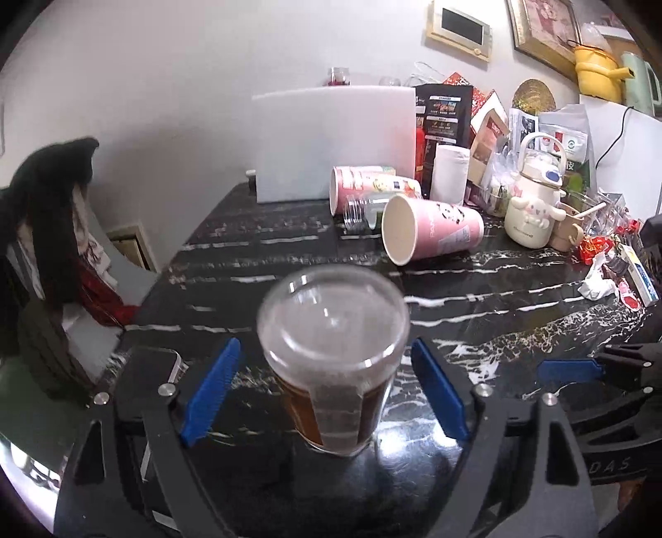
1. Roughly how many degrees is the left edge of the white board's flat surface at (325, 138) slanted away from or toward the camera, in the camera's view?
3 degrees away.
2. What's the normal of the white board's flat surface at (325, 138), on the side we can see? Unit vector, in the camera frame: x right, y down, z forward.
x=-0.04, y=0.51, z=-0.86
